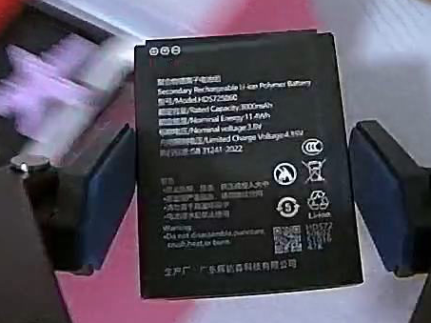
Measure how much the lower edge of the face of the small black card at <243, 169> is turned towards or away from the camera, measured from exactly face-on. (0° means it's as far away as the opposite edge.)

9 degrees towards the camera

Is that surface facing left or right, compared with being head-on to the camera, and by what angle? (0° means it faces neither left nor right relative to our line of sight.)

0 degrees

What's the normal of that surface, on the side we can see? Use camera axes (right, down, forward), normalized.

x=-0.04, y=-0.17, z=-0.98

